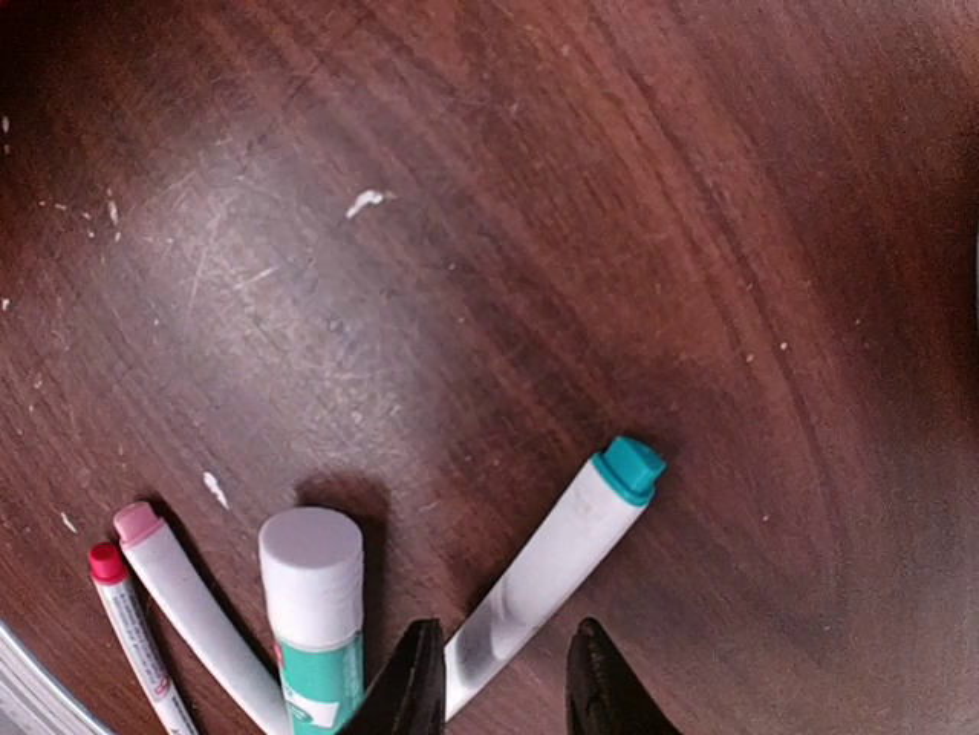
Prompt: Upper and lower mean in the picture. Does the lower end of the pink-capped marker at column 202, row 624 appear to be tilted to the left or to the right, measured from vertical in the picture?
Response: right

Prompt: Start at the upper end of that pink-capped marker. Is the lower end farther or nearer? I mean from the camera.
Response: farther

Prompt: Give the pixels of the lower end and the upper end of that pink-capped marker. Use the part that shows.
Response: column 292, row 731 and column 125, row 508

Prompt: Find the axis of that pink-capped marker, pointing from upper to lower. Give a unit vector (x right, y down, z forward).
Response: [0.33, 0.91, 0.27]

